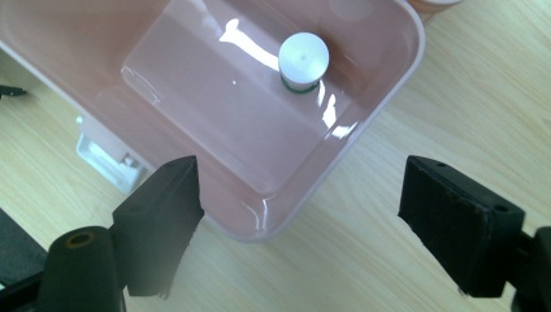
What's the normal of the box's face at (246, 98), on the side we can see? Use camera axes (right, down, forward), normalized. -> x=-0.04, y=0.02, z=-1.00
